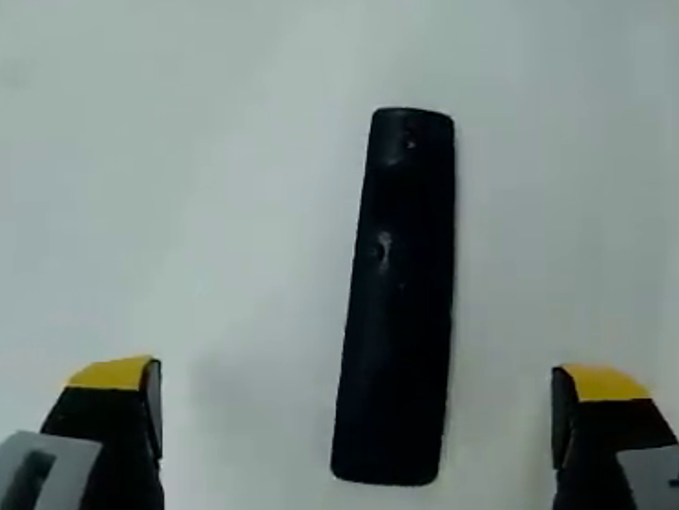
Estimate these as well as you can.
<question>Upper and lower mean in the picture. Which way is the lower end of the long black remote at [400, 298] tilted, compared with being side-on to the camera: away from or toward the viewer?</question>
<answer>toward</answer>
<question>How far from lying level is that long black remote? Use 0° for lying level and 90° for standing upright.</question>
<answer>1°</answer>
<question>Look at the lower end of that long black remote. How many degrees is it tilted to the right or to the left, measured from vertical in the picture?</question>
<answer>left by 6°</answer>
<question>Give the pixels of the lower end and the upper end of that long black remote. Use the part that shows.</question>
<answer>[377, 484] and [415, 109]</answer>
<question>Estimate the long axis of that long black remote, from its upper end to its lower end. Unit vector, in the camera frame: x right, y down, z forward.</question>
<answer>x=-0.14, y=0.95, z=-0.26</answer>
